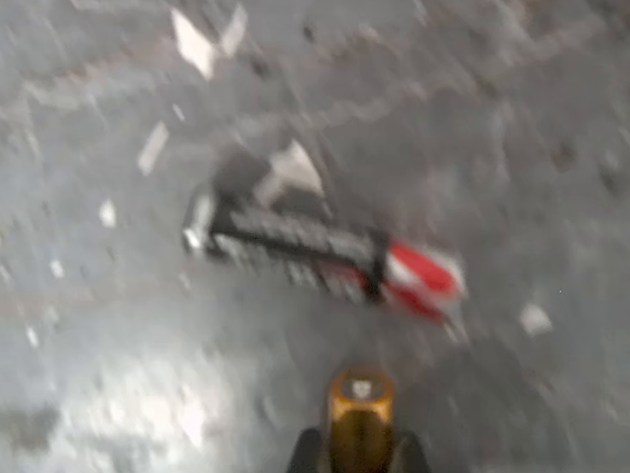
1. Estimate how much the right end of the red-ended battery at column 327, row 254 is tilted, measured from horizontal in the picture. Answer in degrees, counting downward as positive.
16
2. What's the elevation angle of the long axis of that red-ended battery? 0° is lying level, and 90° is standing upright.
15°
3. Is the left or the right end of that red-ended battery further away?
the left end
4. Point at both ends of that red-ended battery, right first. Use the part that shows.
column 464, row 294 and column 187, row 213
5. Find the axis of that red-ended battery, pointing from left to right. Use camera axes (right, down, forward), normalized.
(0.92, 0.25, -0.31)
